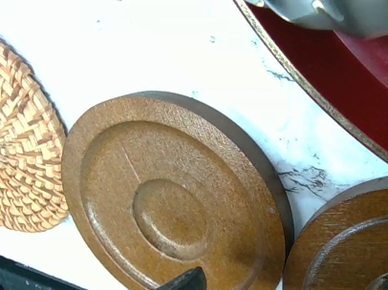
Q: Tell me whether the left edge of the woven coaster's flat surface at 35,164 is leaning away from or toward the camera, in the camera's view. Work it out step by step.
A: Normal (right, down, forward): x=-0.56, y=0.28, z=-0.78
Result: Away.
